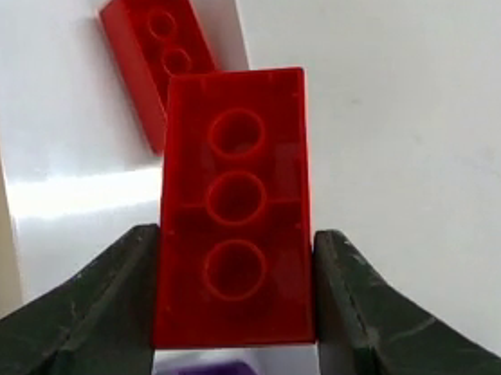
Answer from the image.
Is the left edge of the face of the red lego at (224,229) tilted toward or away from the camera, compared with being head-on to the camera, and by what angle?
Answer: away from the camera by 8°
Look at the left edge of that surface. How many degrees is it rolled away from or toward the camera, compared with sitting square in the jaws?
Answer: away from the camera by 3°
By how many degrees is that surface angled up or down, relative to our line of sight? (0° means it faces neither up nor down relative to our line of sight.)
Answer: up by 21°
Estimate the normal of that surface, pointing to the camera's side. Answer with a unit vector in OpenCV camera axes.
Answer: (-0.09, -0.40, -0.91)
